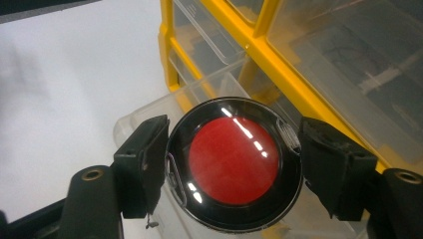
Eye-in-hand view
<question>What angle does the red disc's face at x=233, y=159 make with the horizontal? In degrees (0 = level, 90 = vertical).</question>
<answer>7°</answer>
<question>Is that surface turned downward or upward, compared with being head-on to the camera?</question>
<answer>Up</answer>
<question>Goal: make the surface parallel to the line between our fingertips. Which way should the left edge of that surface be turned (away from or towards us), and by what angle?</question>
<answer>Turn it 1° towards us</answer>
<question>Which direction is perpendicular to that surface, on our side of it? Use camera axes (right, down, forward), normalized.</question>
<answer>[-0.01, -0.45, -0.89]</answer>
